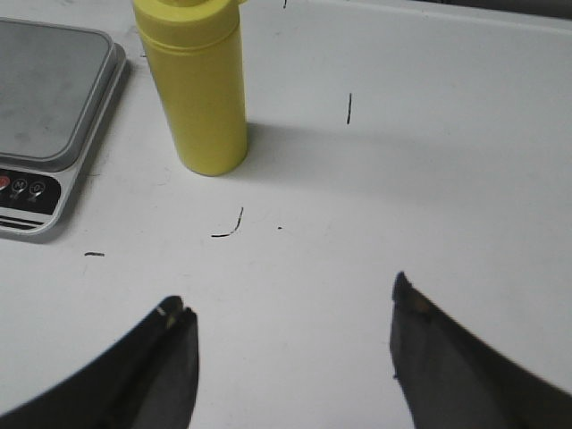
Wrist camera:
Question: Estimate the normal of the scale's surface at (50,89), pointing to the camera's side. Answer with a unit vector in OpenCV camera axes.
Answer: (0.07, -0.42, -0.90)

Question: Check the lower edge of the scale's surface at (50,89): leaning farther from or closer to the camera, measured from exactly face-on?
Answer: Closer to the camera

